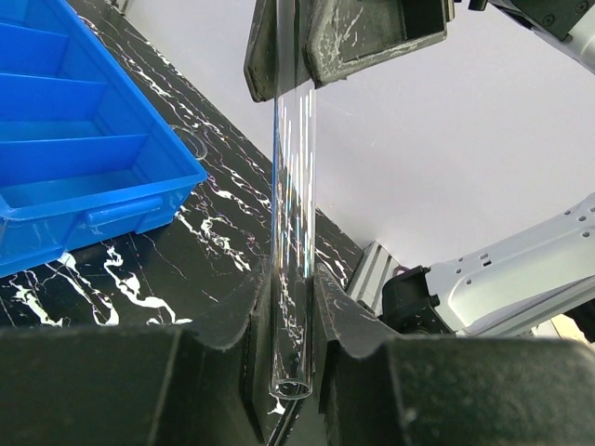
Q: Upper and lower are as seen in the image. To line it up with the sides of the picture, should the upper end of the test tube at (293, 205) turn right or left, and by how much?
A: 0°
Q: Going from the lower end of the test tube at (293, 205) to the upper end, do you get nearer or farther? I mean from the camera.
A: farther
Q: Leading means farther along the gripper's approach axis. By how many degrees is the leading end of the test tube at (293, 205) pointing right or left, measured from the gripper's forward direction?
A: 1° left
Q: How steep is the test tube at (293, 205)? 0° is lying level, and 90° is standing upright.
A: 35°
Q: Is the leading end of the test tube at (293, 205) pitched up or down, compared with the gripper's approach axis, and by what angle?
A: 36° up
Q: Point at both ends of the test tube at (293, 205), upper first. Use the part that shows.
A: (294, 0) and (292, 399)
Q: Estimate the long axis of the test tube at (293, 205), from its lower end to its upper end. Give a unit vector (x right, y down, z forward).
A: x=0.00, y=-1.00, z=0.08
